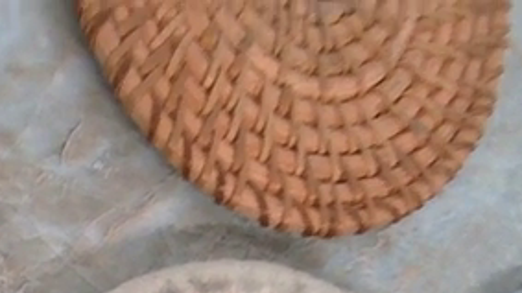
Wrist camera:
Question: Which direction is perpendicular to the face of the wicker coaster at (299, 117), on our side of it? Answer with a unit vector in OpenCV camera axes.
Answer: [0.58, -0.32, -0.75]

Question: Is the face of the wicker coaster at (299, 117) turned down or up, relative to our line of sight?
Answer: up

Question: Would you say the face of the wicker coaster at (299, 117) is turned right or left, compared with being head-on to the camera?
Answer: right

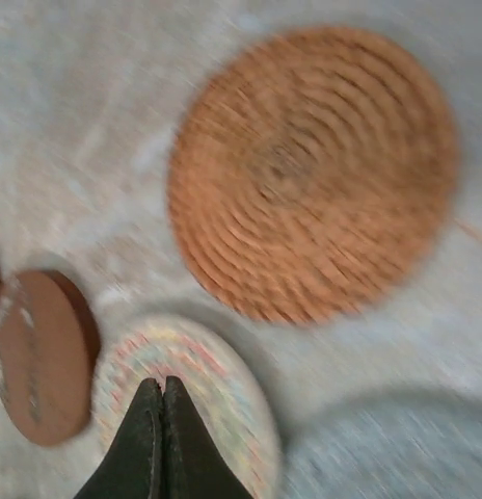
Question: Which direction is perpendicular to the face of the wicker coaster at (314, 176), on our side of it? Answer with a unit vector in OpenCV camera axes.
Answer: [-0.48, 0.02, -0.88]

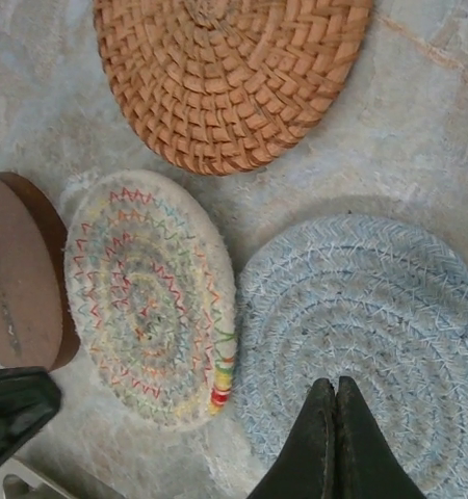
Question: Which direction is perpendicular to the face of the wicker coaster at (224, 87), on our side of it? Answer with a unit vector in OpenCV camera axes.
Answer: [-0.64, 0.15, -0.75]

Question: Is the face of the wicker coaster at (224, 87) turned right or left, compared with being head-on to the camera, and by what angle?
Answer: 41 degrees left

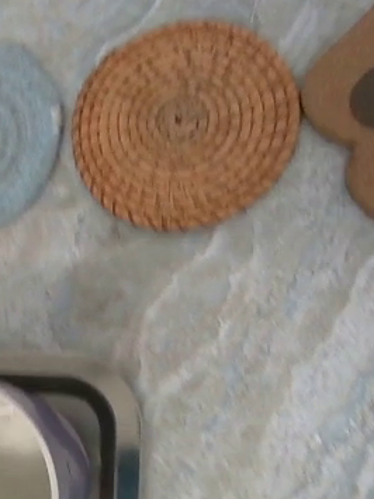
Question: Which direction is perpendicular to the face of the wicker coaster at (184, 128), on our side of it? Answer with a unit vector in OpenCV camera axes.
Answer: [-0.03, -0.28, -0.96]

